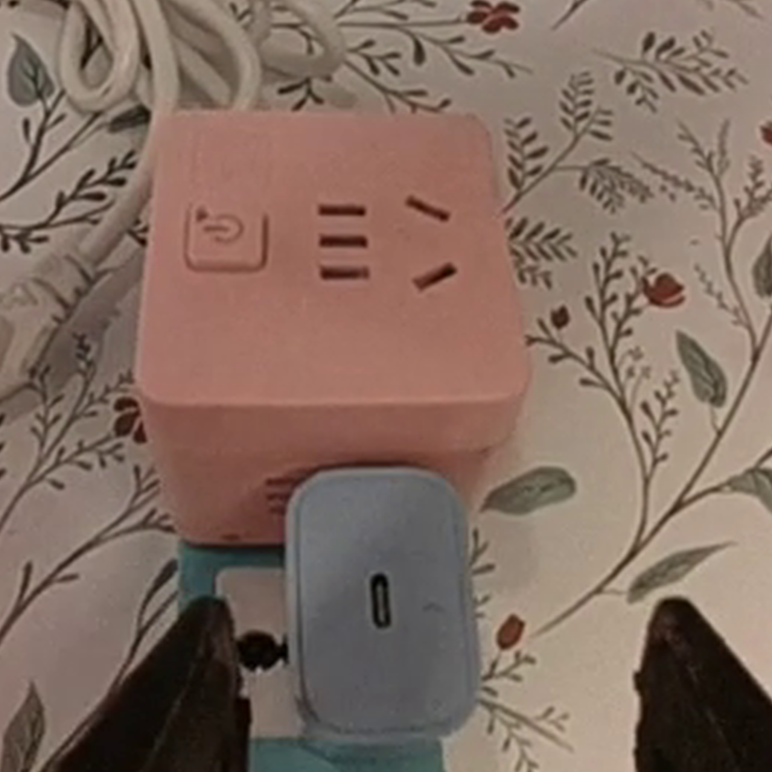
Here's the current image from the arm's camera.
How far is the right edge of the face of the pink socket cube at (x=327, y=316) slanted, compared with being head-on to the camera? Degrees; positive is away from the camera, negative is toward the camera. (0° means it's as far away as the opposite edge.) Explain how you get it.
Normal (right, down, forward): x=0.09, y=-0.47, z=-0.88
Result: 3
